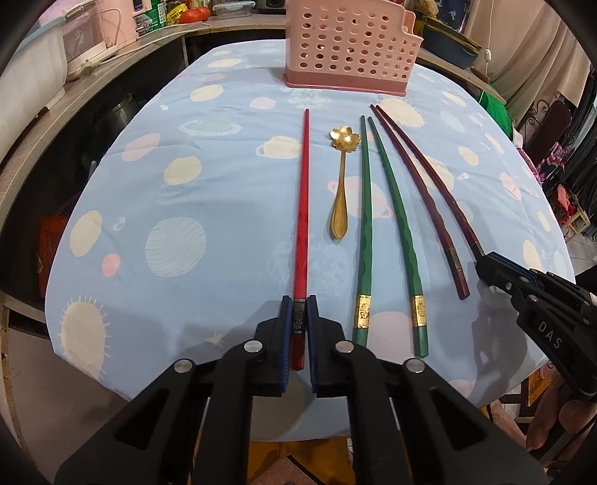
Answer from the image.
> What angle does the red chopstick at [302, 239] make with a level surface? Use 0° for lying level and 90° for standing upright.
1 degree
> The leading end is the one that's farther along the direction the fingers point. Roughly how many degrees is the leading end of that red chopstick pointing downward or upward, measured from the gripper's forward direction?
up by 46 degrees
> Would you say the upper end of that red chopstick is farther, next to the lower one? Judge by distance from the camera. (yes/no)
yes
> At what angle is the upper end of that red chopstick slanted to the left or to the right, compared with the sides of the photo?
right by 2 degrees
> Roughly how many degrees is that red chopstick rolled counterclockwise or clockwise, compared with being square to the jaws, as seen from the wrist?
CW by 3 degrees
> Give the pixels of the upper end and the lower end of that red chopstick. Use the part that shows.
[306, 109] and [297, 370]
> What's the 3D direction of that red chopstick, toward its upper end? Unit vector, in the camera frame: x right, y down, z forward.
[0.04, -0.88, 0.47]
